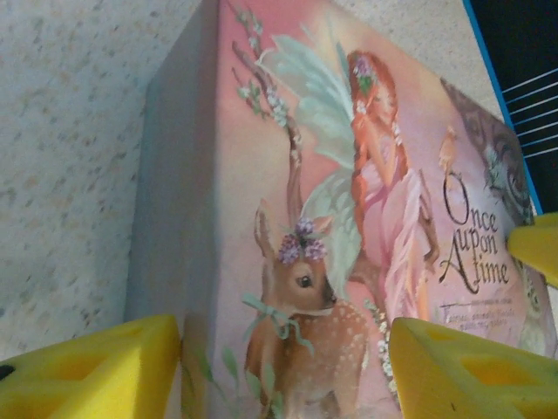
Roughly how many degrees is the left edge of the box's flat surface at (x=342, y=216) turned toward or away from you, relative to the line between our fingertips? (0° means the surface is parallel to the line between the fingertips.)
Toward me by 39 deg
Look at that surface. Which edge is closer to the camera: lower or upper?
The lower edge
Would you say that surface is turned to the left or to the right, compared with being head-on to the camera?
To the right
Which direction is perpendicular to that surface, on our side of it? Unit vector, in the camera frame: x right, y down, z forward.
x=0.61, y=-0.19, z=-0.77
